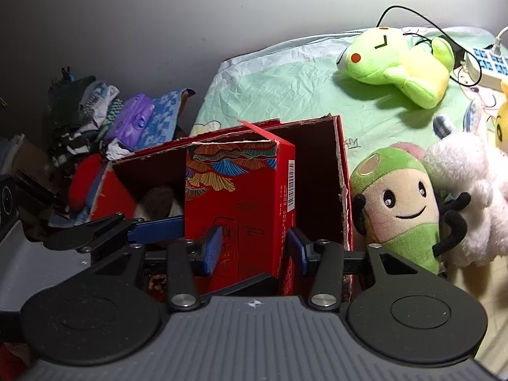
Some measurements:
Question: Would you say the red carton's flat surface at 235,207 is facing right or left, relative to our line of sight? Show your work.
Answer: Normal (right, down, forward): (-0.53, 0.04, -0.84)
Result: left

